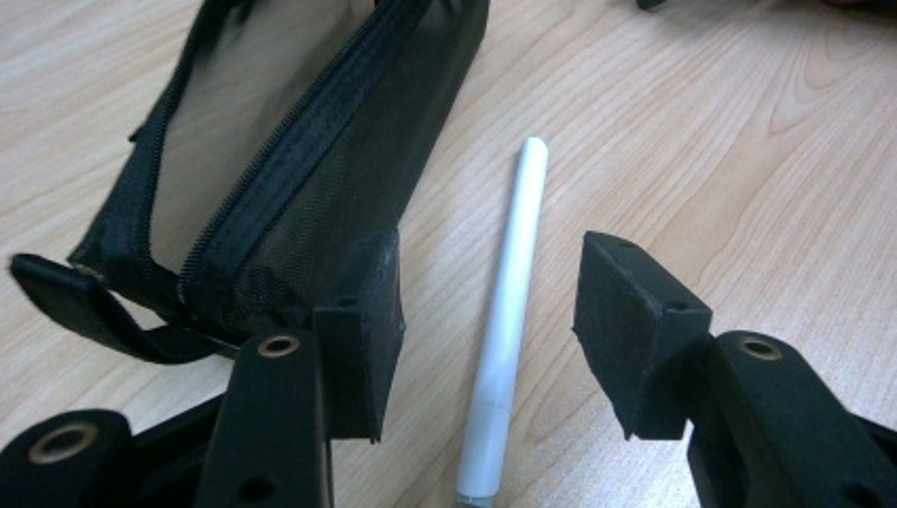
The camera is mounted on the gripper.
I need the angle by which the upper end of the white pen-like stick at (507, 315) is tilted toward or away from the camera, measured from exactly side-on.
away by 28 deg
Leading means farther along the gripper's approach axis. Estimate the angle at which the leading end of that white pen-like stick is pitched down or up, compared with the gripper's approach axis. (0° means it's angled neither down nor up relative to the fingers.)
up by 42 deg
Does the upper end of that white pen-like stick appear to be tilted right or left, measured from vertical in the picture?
right
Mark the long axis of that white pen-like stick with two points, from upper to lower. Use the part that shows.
(536, 138) and (475, 505)
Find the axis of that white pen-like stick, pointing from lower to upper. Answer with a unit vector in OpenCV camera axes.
x=0.22, y=-0.84, z=0.50
